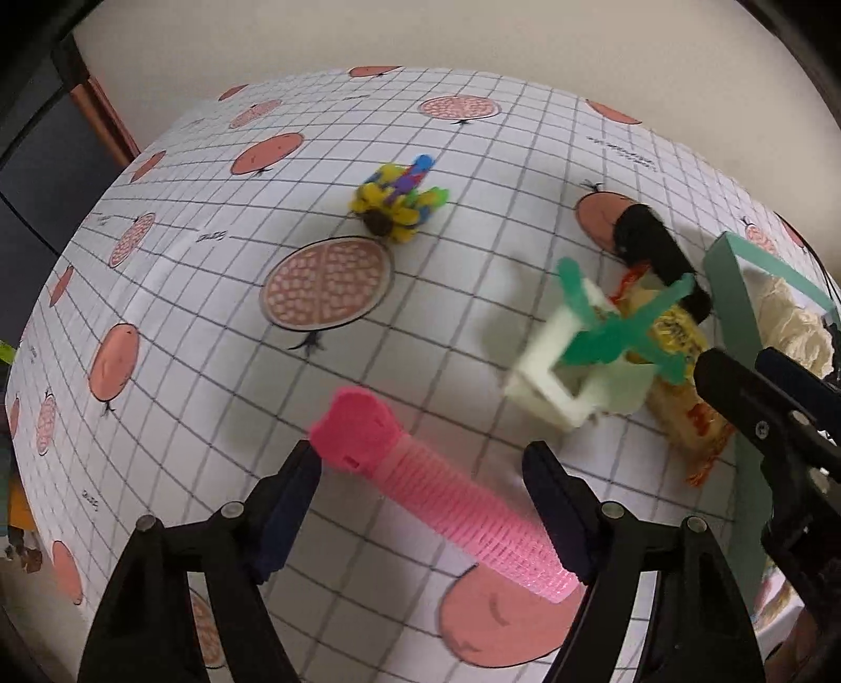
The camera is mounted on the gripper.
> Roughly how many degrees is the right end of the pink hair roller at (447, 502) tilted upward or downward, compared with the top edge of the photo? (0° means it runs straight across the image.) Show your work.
Ends: right (576, 586); left (326, 404)
Result: Down by 36 degrees.
